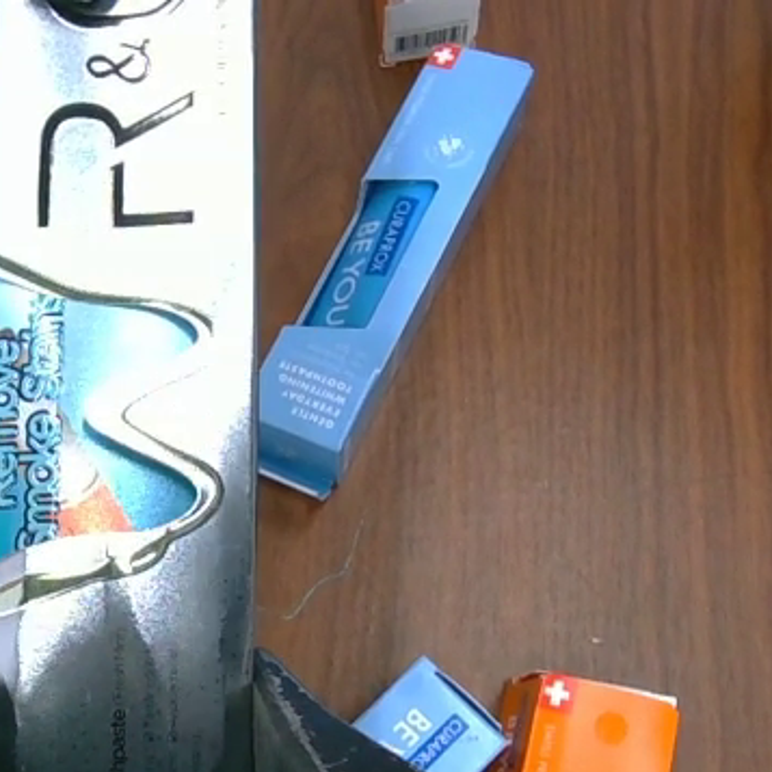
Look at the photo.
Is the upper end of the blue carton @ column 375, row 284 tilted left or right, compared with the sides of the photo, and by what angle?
Right by 27°

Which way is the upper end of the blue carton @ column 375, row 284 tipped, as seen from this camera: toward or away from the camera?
Away

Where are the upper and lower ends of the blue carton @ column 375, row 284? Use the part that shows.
column 492, row 50 and column 276, row 481

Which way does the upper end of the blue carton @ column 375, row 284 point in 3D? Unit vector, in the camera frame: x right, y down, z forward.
[0.38, -0.83, 0.42]

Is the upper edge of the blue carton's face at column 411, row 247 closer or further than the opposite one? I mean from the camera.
Further

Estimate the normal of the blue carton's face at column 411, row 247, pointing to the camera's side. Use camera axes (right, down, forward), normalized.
[0.03, -0.44, -0.90]

